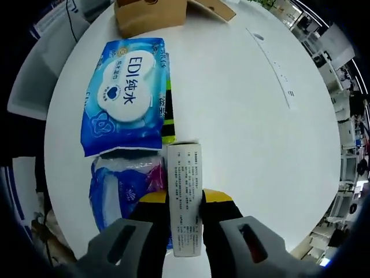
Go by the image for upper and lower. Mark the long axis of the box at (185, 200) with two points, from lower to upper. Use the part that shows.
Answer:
(187, 256) and (183, 143)
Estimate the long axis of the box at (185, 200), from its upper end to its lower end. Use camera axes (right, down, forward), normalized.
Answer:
x=0.03, y=0.95, z=-0.31
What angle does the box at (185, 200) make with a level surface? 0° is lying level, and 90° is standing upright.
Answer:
9 degrees
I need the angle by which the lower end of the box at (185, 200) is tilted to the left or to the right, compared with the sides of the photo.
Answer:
to the right by 2 degrees
